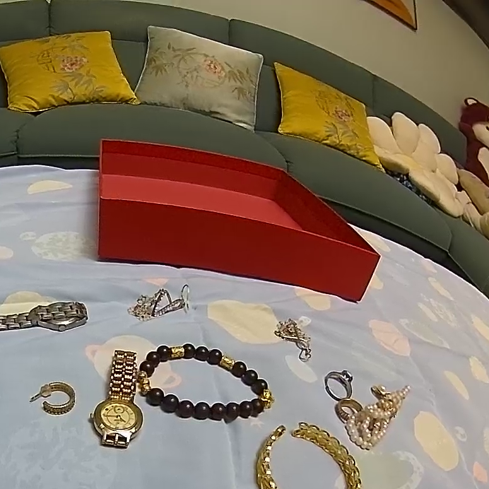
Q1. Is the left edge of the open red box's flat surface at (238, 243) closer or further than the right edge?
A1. closer

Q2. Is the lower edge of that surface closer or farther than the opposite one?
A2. farther

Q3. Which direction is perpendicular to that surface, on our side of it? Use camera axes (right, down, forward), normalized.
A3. [0.29, 0.32, -0.90]

